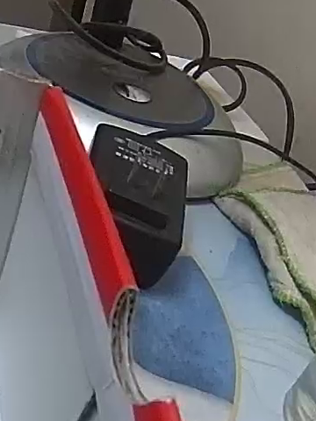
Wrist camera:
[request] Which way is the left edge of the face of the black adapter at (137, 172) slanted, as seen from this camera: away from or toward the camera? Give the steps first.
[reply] Normal (right, down, forward): (0.38, -0.77, -0.51)
Result: Toward.
